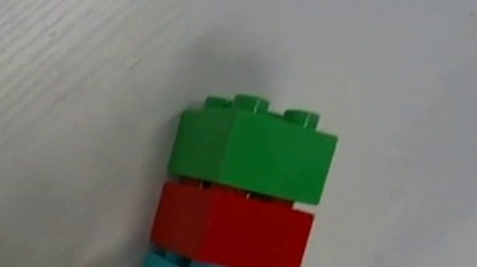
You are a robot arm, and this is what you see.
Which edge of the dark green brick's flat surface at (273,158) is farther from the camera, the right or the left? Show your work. Normal (right, down, forward): x=0.49, y=0.02, z=-0.87
Result: Right
